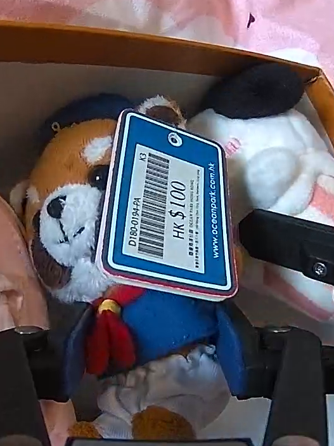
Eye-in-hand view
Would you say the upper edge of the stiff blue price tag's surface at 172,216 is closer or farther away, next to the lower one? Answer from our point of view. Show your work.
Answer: Normal (right, down, forward): (0.40, -0.49, -0.77)
Result: farther away
